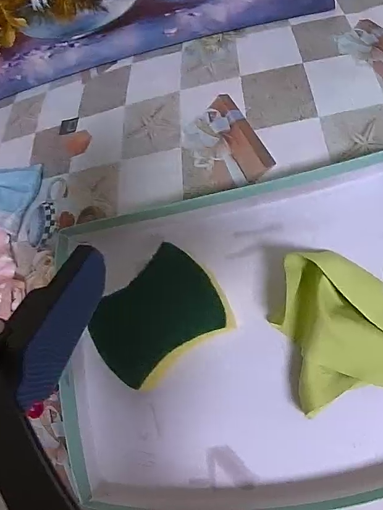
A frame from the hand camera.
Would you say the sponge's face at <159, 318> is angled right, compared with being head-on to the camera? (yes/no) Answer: No.
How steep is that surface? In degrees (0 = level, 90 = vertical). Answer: 3 deg.
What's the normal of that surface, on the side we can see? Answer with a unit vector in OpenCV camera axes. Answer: (-0.30, -0.24, -0.92)
